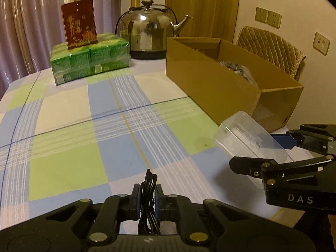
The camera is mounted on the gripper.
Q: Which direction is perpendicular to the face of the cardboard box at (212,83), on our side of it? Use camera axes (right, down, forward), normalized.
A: x=-0.90, y=0.26, z=-0.36
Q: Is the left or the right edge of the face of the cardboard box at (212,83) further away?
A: The left edge.
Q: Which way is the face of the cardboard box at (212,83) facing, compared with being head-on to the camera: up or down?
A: Down.
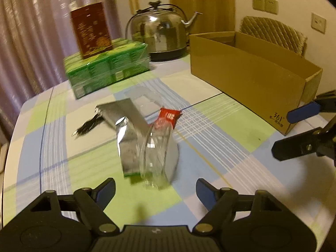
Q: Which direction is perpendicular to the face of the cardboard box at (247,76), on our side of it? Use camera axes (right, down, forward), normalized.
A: x=-0.85, y=0.41, z=-0.32
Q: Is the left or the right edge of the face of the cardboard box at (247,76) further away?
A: The left edge.
